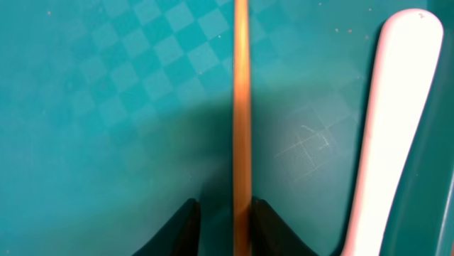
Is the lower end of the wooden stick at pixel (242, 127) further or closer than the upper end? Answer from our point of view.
Closer.
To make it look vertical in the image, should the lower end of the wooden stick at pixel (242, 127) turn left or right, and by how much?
0°.
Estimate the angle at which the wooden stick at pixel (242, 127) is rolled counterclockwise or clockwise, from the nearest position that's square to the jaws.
0°.
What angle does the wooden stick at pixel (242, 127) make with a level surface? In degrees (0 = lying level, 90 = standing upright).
0°.
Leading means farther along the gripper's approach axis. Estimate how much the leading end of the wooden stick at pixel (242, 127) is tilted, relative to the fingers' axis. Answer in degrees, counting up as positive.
59
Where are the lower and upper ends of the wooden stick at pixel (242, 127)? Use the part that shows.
(241, 255) and (242, 0)
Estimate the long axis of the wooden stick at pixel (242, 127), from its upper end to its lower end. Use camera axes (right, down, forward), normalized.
x=-0.01, y=0.99, z=-0.11
